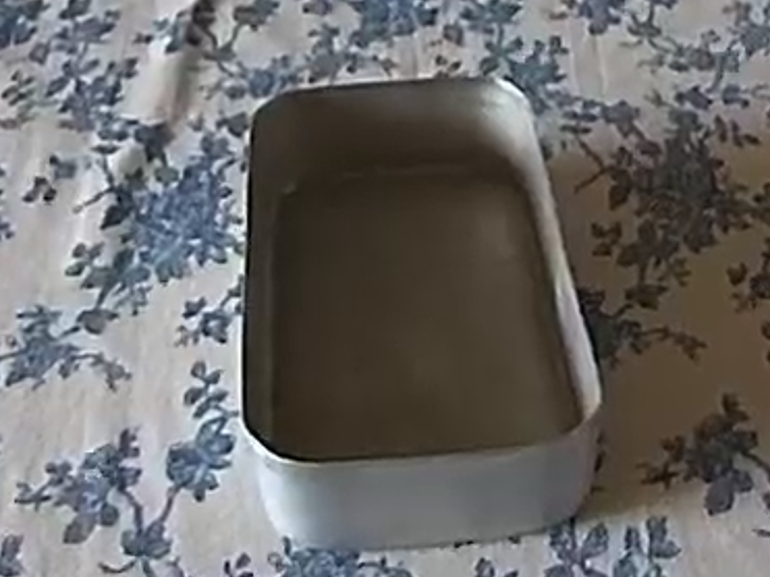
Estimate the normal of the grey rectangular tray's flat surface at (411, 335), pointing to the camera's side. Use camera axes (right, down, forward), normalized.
[-0.08, -0.68, -0.72]
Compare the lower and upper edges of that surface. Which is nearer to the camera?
The lower edge.
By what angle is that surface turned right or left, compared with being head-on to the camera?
5° left.
